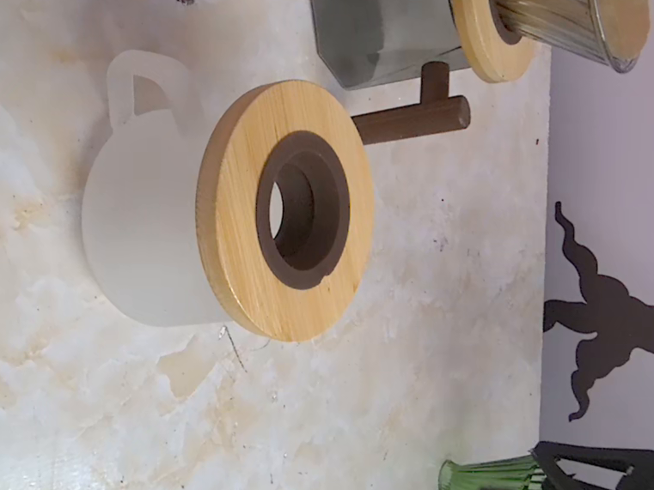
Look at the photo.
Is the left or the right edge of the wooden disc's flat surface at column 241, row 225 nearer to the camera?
the left edge

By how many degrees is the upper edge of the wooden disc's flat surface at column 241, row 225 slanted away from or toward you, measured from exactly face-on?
toward me by 3 deg

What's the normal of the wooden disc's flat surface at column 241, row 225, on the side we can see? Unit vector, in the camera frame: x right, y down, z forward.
x=0.80, y=0.05, z=-0.59

